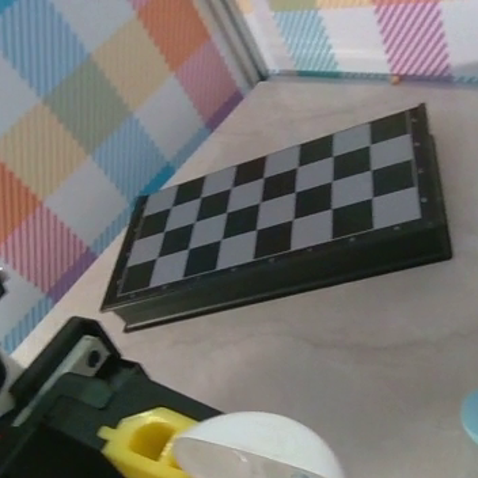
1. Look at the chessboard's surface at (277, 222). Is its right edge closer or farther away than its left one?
closer
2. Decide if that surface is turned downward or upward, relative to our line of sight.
upward
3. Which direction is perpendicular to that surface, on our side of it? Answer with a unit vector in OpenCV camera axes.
x=-0.46, y=-0.66, z=-0.59
